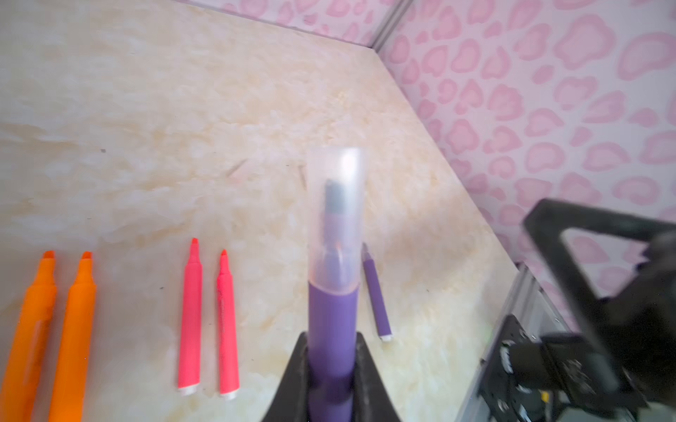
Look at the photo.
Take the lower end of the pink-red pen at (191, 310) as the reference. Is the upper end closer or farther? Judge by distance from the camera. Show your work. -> Ends: upper (194, 238); lower (188, 394)
Axis, lower to upper (right, down, forward): x=-0.20, y=-0.90, z=0.40
Result: Farther
